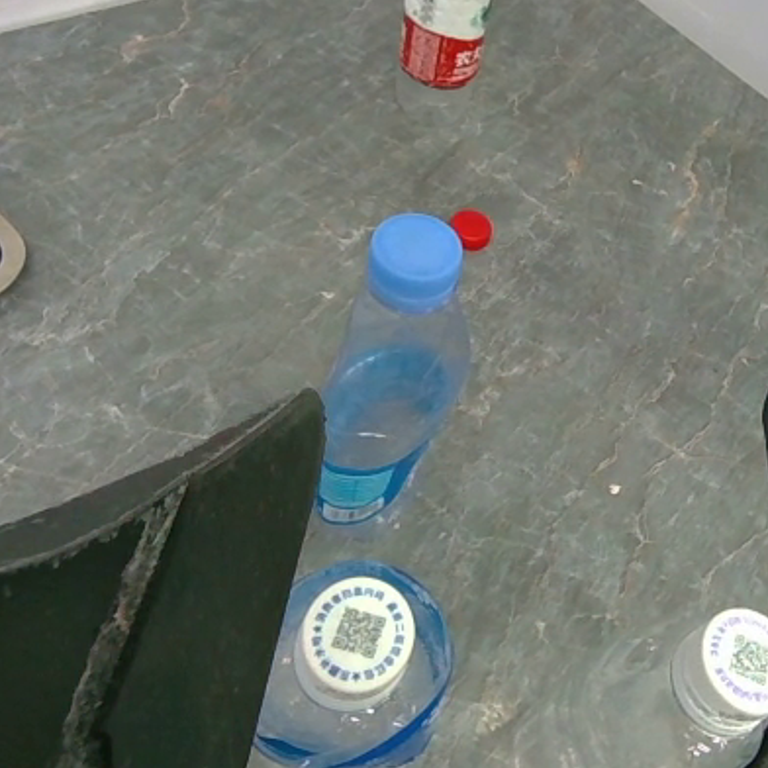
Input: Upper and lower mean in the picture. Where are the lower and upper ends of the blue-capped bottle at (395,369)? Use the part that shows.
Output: (355,527) and (435,217)
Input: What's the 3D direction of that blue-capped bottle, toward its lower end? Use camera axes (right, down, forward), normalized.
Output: [-0.15, 0.65, 0.75]
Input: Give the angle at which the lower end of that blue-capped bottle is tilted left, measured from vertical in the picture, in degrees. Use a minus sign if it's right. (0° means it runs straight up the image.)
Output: 15
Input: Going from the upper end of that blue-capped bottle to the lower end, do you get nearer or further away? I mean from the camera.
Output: Further away.
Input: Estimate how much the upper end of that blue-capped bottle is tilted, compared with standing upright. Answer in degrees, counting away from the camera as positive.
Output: 11
